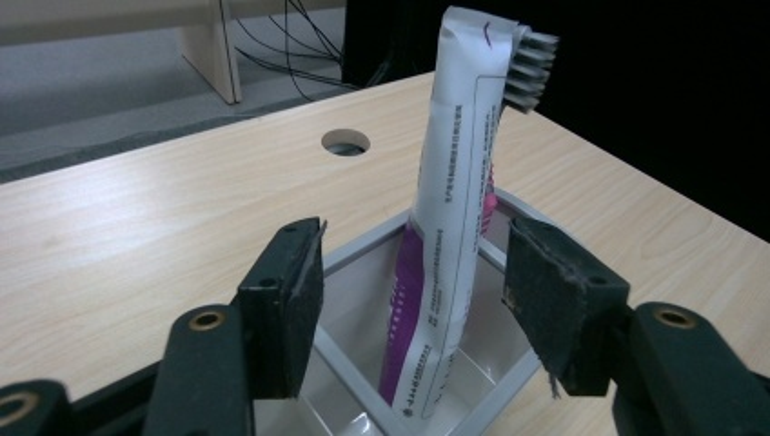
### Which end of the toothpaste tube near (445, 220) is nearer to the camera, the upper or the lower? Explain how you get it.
Ends: upper (486, 10); lower (405, 425)
Axis, lower to upper (right, down, forward): x=0.11, y=-0.90, z=-0.43
Result: Upper.

